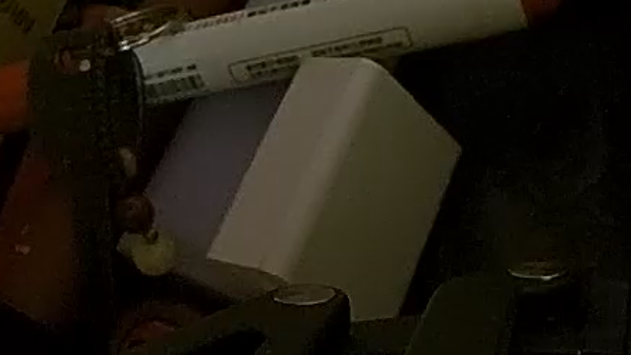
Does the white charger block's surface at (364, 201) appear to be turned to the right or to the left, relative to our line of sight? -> right
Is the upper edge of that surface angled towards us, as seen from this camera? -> yep
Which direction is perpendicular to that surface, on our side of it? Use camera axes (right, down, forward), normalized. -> [0.69, 0.13, -0.71]
